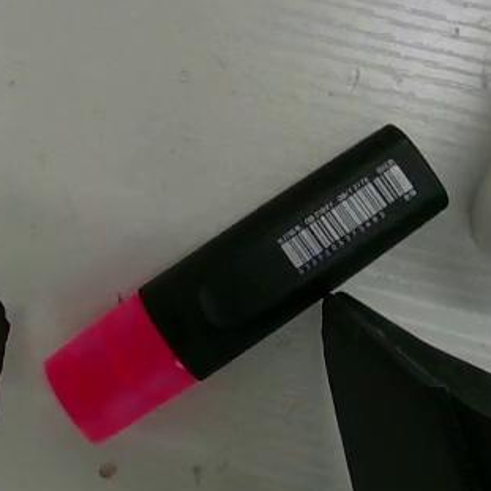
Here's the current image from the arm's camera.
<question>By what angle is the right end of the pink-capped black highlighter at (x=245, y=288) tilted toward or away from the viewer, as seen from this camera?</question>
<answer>Toward the viewer by 5 deg</answer>
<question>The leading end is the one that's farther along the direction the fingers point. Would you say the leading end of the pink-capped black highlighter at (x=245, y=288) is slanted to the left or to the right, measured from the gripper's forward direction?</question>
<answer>To the right</answer>
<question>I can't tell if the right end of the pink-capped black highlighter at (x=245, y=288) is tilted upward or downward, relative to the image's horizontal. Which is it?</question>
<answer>Upward</answer>
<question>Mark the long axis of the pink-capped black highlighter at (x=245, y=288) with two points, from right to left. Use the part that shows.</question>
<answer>(x=427, y=163) and (x=65, y=410)</answer>
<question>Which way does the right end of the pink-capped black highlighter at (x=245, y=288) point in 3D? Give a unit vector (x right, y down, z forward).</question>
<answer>(0.82, -0.57, -0.03)</answer>
